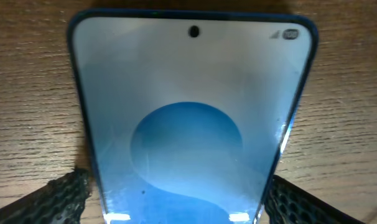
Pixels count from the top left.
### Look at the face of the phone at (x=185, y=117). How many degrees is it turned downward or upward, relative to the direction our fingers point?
2 deg downward.

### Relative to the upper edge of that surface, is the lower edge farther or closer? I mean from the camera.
Farther.

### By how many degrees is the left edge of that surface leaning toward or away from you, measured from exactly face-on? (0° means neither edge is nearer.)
3 deg toward me.

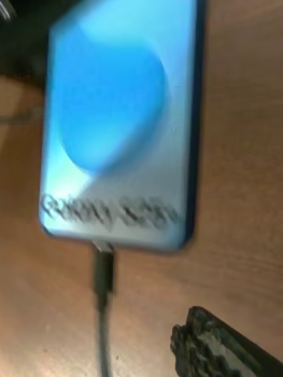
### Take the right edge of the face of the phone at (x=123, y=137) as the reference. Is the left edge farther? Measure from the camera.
Yep.

